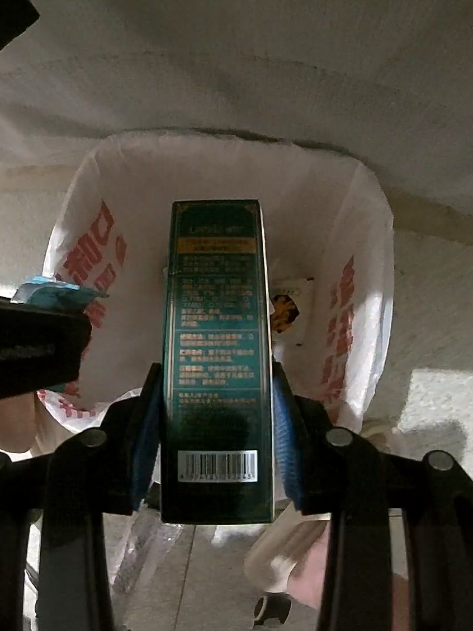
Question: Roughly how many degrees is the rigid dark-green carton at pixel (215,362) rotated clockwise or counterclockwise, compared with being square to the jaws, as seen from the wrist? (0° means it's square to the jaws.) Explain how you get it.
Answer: Ends: upper (216,198); lower (215,525)
Axis, lower to upper (right, down, forward): x=-0.02, y=-0.94, z=0.35
Fingers: x=-0.05, y=-0.33, z=0.94
Result: 0 deg

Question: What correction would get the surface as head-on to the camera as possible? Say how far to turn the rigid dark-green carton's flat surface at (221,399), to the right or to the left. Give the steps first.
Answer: Normal (right, down, forward): x=0.05, y=-0.36, z=-0.93
Result: 0 deg

